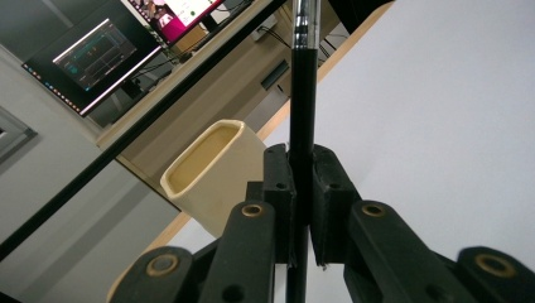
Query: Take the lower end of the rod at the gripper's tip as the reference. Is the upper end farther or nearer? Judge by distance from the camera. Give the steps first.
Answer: Ends: upper (305,0); lower (299,302)
Axis, lower to upper (right, down, forward): [0.00, -0.99, -0.15]
Result: Nearer.
